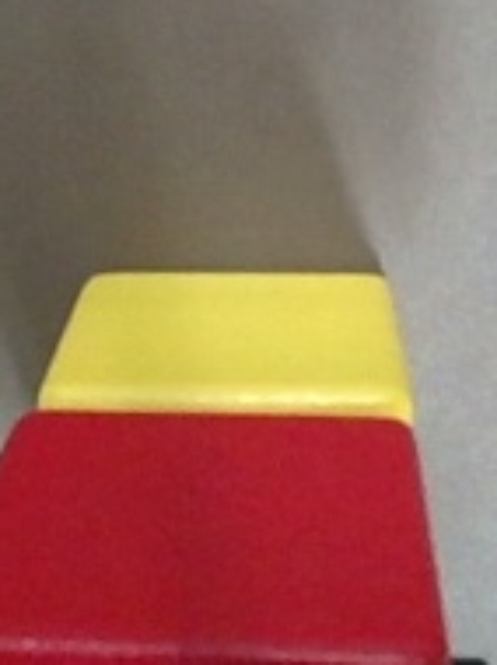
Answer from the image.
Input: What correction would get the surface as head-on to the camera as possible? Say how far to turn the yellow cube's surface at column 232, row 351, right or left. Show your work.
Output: Normal (right, down, forward): x=0.02, y=-0.94, z=-0.34
Result: turn it left by 3°
